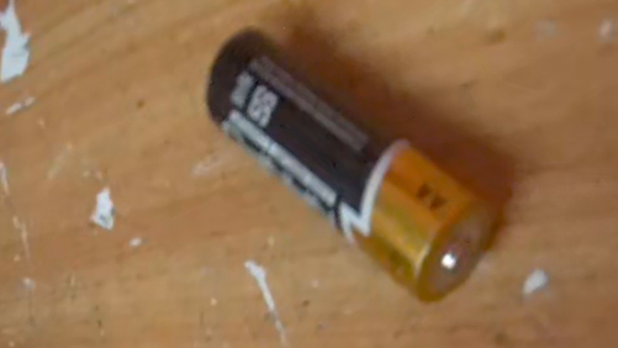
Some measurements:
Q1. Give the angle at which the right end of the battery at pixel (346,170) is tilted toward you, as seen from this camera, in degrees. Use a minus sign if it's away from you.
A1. 36

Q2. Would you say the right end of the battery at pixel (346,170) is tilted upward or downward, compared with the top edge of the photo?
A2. down

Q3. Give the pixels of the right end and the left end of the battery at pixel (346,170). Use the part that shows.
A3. (471,269) and (212,64)

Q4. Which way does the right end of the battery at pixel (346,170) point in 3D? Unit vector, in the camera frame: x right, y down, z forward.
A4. [0.66, 0.45, -0.60]

